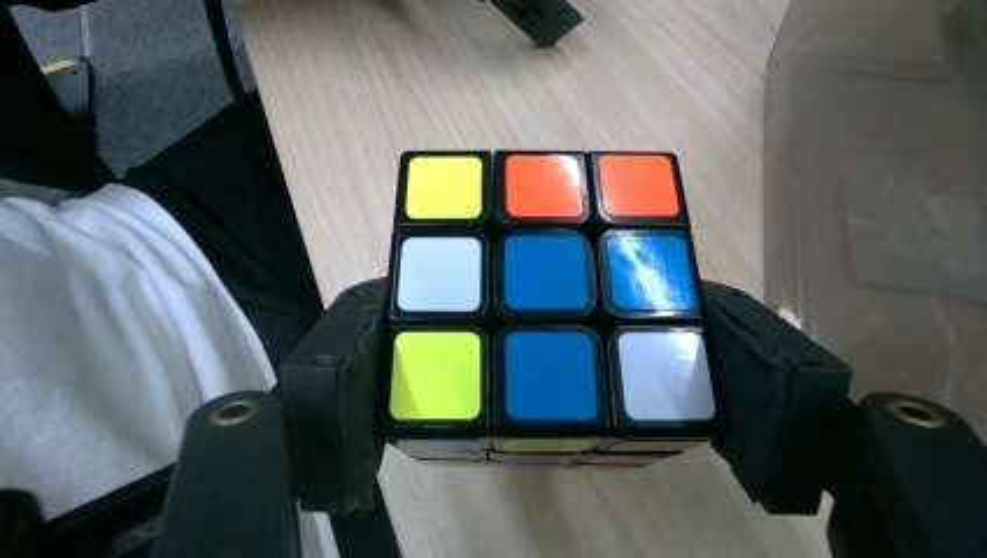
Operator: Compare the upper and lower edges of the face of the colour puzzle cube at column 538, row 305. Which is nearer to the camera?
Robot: lower
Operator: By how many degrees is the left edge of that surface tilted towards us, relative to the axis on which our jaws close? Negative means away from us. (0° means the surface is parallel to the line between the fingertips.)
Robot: 0
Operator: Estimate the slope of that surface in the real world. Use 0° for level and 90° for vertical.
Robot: 5°
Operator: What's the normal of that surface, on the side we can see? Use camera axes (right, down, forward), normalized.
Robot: x=0.00, y=-0.39, z=-0.92
